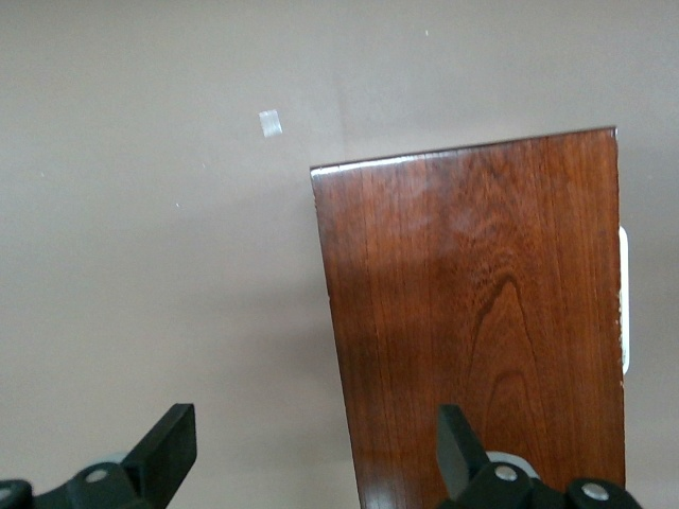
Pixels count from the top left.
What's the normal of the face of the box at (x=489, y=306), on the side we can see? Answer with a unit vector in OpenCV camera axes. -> x=0.00, y=0.16, z=-0.99
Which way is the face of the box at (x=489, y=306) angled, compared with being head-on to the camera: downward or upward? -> down
